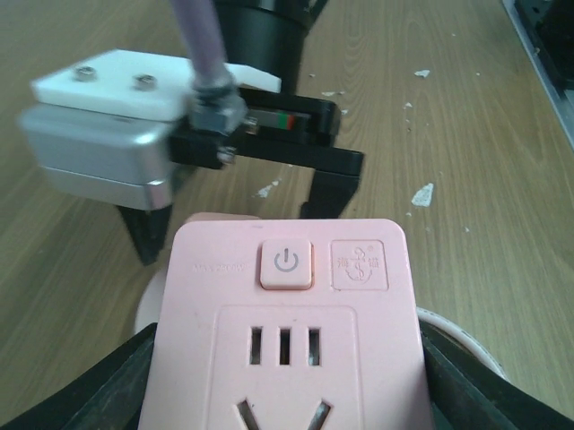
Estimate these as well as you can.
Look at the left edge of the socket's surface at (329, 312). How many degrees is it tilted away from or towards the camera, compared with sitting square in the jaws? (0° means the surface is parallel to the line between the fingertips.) 2° away from the camera
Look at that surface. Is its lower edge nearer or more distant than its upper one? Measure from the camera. nearer
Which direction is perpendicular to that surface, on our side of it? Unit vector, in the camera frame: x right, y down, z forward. x=-0.05, y=-0.50, z=-0.86
